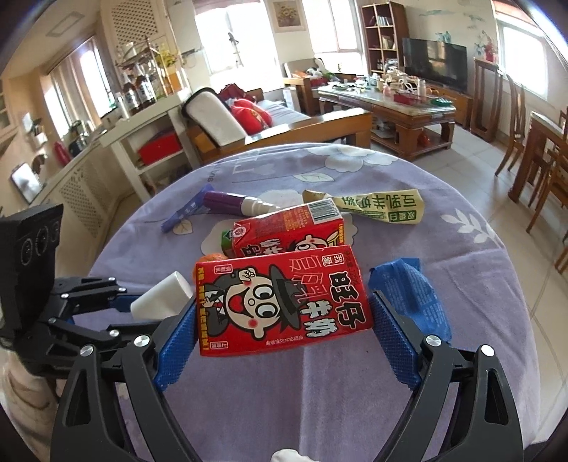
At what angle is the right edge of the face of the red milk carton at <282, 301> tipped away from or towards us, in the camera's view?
5 degrees away from us
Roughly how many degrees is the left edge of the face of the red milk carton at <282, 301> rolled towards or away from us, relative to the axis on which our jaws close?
6 degrees towards us
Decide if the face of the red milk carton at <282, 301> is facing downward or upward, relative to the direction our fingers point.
upward
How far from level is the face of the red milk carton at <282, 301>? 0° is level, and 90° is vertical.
23 degrees
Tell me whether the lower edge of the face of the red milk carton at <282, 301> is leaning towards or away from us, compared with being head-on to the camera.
towards us
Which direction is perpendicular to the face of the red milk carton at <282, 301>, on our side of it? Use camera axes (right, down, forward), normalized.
x=0.10, y=-0.52, z=-0.85
